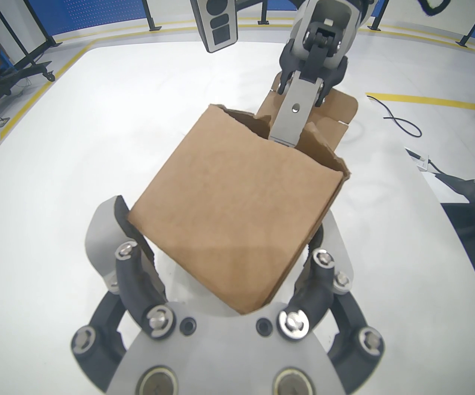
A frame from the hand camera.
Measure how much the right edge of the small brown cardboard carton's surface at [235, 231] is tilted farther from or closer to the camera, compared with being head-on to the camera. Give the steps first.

Normal (right, down, forward): [0.07, -0.21, -0.97]
Result: Farther from the camera by 3°.

